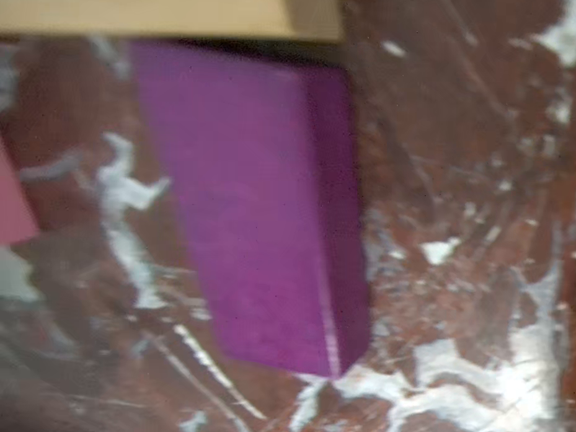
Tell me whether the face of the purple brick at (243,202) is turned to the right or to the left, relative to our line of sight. To the left.
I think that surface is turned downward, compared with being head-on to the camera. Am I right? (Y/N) Y
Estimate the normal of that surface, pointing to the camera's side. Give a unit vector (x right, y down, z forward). x=-0.61, y=0.32, z=-0.72
